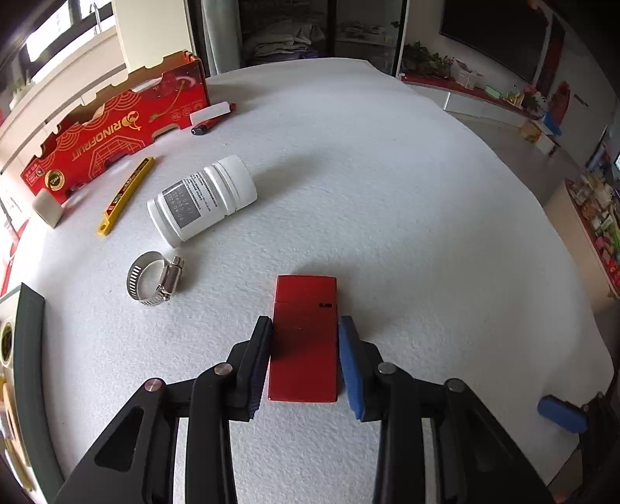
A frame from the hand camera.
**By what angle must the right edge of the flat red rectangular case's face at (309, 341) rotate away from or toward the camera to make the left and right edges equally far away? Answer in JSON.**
{"turn": "toward", "degrees": 2}

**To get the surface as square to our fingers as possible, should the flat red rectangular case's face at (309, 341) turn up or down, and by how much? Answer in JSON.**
{"turn": "down", "degrees": 45}

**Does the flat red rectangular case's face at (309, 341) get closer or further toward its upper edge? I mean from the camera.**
further

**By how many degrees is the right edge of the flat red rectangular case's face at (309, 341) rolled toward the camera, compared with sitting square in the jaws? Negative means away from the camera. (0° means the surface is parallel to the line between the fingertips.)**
0

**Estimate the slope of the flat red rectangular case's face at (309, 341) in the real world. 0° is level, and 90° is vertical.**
2 deg

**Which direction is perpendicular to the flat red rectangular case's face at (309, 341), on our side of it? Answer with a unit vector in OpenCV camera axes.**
(0.03, -0.55, -0.84)

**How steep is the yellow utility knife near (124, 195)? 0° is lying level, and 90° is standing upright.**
0 deg

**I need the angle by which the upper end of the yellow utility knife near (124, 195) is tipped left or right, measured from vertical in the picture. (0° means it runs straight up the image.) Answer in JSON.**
{"direction": "right", "degrees": 33}

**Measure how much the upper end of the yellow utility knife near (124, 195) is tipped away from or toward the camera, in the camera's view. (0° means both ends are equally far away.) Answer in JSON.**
{"direction": "away", "degrees": 28}

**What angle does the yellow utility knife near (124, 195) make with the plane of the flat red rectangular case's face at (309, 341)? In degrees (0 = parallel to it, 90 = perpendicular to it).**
2 deg

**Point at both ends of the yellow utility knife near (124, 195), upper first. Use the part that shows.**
(152, 156) and (101, 235)

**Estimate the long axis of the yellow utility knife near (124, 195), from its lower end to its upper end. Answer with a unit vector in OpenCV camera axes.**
(0.13, -0.85, 0.51)

